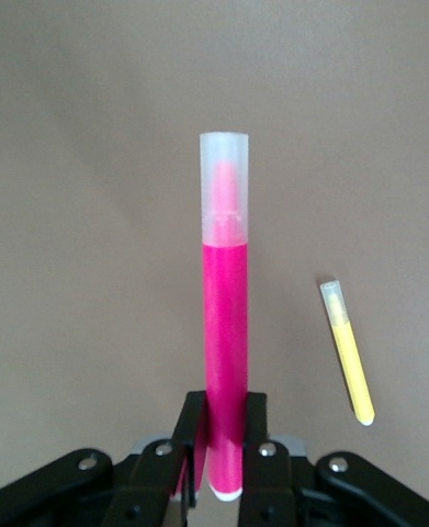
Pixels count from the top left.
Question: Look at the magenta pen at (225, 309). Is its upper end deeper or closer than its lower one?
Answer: closer

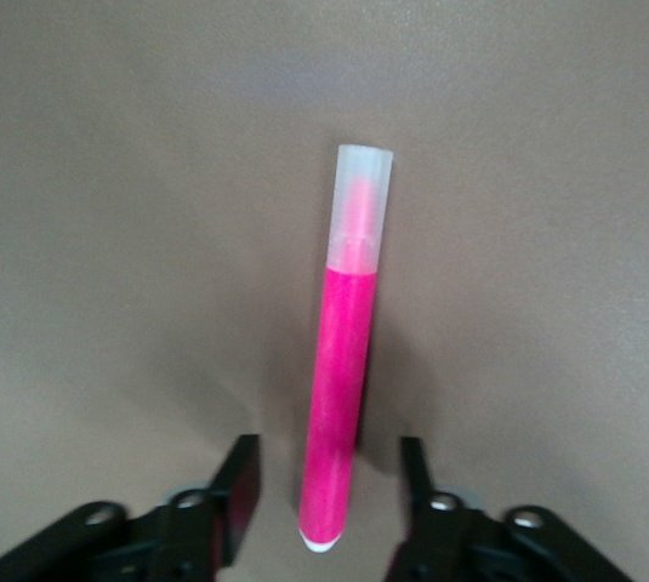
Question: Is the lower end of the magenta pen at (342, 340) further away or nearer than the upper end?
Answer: further away

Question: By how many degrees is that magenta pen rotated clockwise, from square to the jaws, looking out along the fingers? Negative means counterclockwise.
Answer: 7

